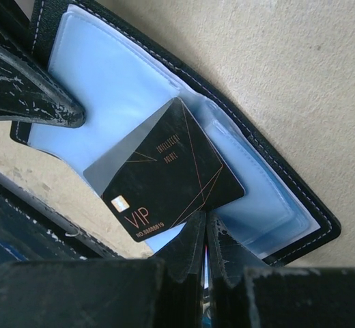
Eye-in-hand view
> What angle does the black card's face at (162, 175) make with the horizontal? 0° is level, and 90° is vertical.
6 deg
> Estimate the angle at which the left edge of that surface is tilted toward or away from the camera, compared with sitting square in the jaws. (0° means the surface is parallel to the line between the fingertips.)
Away by 22 deg
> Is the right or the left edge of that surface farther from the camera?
Left
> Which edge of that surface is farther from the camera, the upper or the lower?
Lower
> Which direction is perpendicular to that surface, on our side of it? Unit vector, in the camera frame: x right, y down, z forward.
(-0.46, 0.40, -0.79)
